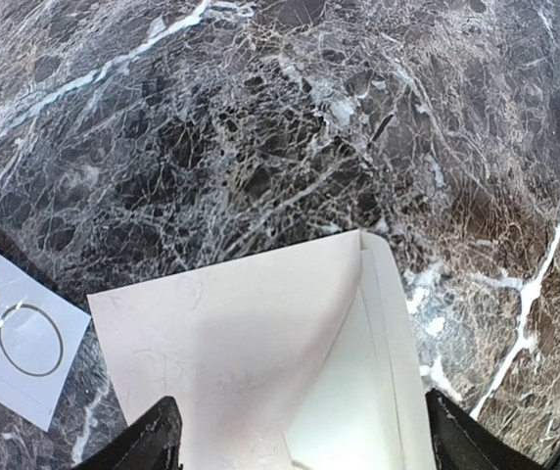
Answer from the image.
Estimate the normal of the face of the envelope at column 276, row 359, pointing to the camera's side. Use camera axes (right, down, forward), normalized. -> [0.08, -0.09, -0.99]
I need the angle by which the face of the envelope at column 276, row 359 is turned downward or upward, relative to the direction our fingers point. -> up by 29 degrees
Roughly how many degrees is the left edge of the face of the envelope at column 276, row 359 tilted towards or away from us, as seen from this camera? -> towards by 4 degrees
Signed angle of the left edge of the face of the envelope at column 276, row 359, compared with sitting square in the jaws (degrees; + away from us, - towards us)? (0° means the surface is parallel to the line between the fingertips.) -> -8
